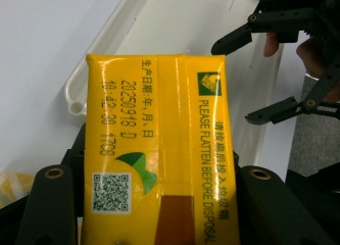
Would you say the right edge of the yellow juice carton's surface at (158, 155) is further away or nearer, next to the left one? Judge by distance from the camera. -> further away
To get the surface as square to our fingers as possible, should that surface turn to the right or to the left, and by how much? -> 0°
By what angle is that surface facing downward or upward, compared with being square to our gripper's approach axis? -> 27° up
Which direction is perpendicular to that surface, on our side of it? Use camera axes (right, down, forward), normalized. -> [0.21, -0.17, -0.96]
